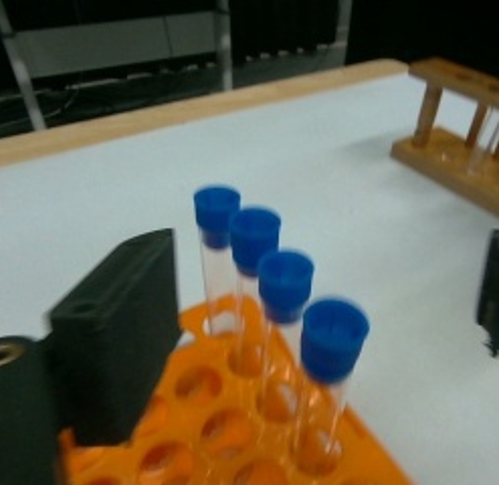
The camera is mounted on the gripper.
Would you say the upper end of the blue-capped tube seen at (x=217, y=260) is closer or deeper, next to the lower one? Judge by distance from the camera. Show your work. Ends: upper (x=211, y=186); lower (x=224, y=334)
Axis, lower to upper (right, down, forward): [-0.02, -0.76, -0.65]
Result: closer
